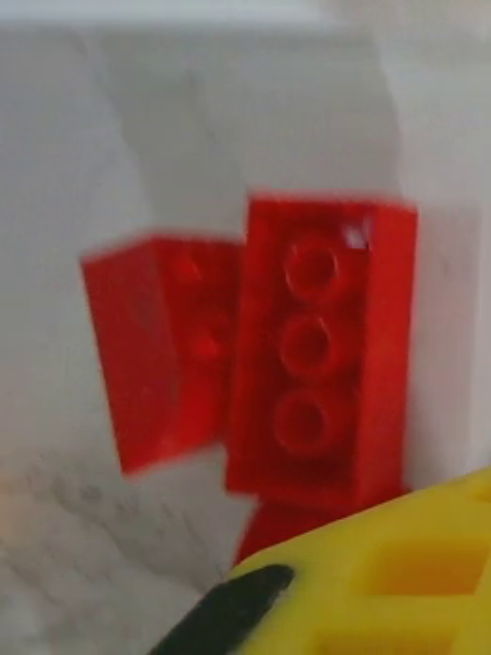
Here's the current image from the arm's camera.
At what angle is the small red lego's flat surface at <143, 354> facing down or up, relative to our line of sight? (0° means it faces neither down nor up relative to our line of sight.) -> down by 5°
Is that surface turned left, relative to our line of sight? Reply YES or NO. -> YES
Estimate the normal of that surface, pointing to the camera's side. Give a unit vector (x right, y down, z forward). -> [-0.62, 0.05, -0.79]
